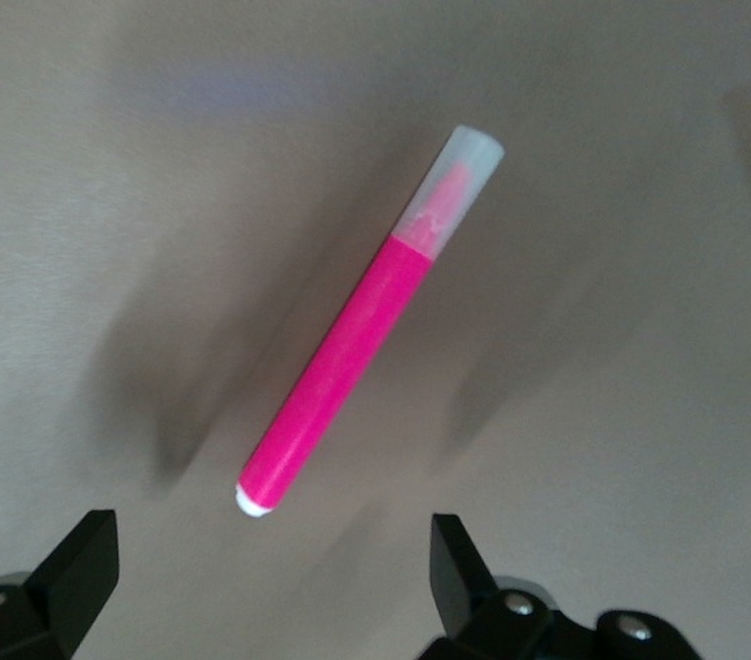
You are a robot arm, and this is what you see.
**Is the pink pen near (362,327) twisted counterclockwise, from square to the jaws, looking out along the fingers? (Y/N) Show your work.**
Ends: lower (244,511); upper (485,134)
Axis, upper to lower (right, down, forward): (-0.54, 0.84, 0.10)
Fingers: (-0.12, -0.11, 0.99)
Result: N

